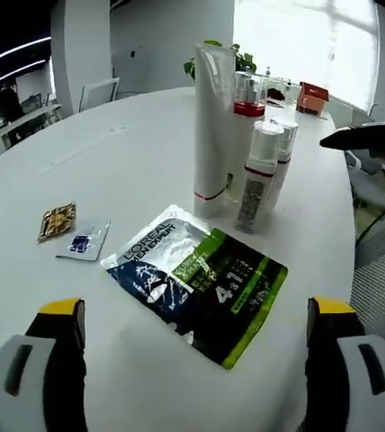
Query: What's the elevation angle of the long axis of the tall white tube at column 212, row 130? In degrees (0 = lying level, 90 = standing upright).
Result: 89°.
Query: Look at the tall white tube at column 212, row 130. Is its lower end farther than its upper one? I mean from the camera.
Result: Yes.
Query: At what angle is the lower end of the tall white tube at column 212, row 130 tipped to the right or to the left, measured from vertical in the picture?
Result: To the left by 2°.
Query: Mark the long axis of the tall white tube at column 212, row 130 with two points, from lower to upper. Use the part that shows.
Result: column 207, row 217 and column 214, row 44
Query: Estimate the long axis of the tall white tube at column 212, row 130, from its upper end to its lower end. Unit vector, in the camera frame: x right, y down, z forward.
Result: x=0.01, y=0.71, z=0.71
